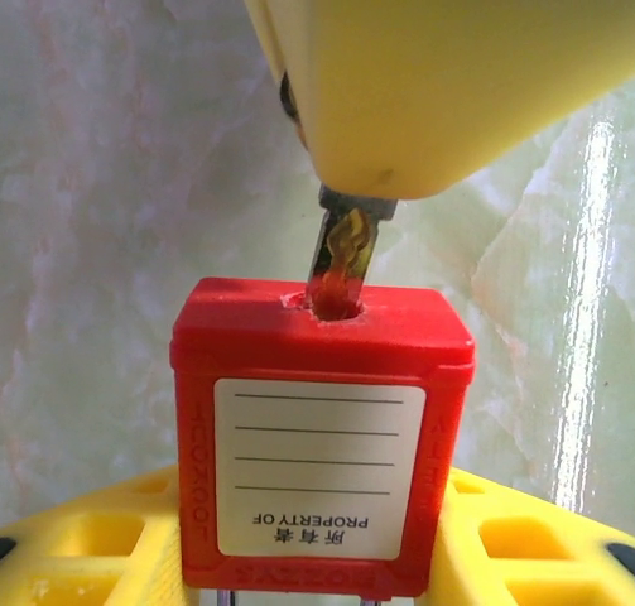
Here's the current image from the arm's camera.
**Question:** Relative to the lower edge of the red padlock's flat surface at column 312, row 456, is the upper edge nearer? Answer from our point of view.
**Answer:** Yes

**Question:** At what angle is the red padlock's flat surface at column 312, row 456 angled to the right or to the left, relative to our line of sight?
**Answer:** 2° to the right

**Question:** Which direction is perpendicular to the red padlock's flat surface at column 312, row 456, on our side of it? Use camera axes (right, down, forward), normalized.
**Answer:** (0.04, 0.37, -0.93)

